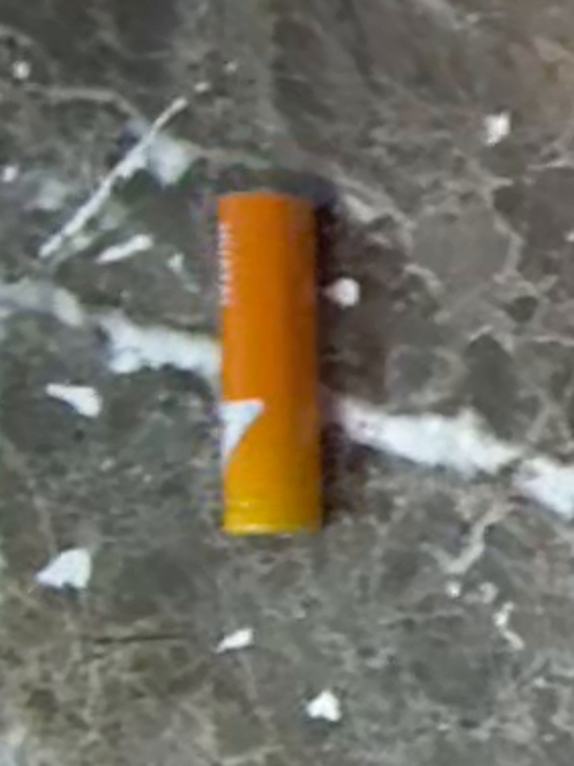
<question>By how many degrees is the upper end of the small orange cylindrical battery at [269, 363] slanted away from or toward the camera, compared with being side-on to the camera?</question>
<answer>away by 7 deg</answer>
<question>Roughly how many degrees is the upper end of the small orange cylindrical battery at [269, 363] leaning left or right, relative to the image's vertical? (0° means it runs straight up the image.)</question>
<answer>left by 1 deg</answer>
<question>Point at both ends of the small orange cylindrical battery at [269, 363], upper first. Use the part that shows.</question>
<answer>[266, 191] and [272, 534]</answer>
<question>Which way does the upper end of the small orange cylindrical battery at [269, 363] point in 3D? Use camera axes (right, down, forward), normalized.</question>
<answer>[-0.01, -0.99, 0.11]</answer>
